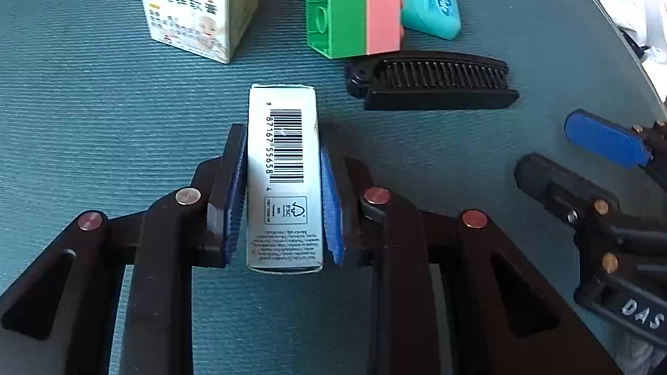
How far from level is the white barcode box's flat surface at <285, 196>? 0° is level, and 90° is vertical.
11 degrees.
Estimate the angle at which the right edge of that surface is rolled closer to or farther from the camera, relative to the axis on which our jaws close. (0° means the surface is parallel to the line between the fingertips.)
1 degree farther from the camera.
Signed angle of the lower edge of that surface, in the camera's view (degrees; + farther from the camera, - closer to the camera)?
-6
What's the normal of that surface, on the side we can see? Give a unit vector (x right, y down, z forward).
(0.18, -0.14, -0.97)
